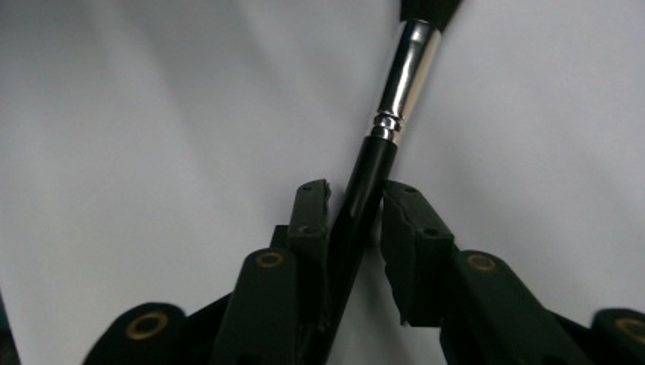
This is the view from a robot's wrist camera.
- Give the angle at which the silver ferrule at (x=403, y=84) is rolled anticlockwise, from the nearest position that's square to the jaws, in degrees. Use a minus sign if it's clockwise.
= -23
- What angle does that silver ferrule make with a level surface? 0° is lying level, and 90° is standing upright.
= 3°.
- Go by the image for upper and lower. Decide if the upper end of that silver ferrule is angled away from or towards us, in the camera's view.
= Away from us.
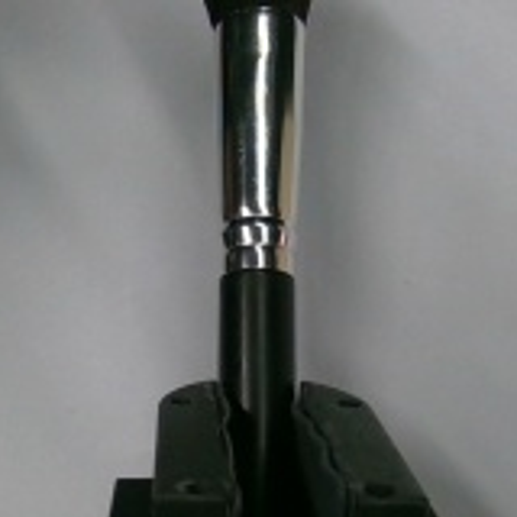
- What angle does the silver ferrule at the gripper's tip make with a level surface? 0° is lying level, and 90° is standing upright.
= 11°.
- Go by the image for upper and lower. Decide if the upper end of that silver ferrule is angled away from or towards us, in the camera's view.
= Away from us.
